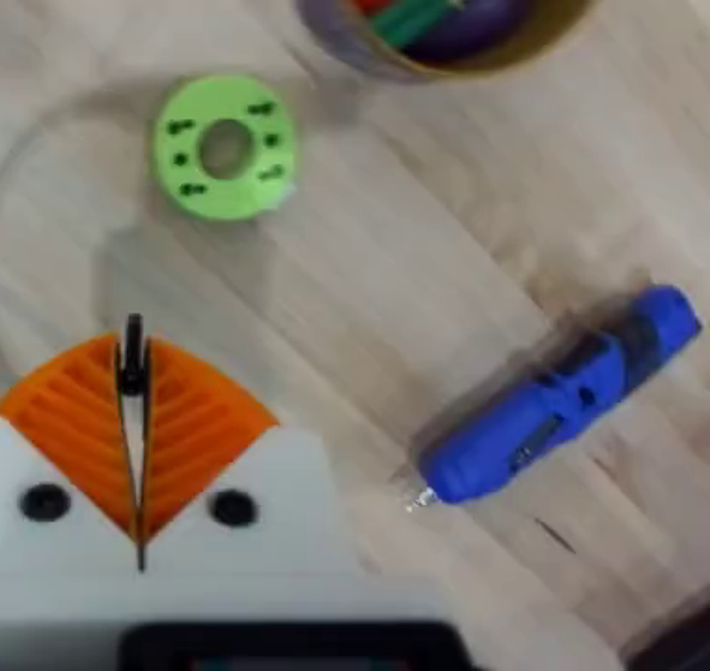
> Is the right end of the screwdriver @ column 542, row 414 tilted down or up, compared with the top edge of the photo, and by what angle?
Up by 36°.
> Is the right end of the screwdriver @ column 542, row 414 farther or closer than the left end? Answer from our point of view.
Farther.
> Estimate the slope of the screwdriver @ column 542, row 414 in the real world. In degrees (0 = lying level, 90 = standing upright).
3°.
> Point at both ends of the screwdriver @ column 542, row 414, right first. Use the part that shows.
column 695, row 303 and column 412, row 509
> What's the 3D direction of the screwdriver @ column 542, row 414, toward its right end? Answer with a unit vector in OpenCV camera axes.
(0.77, -0.63, 0.11)
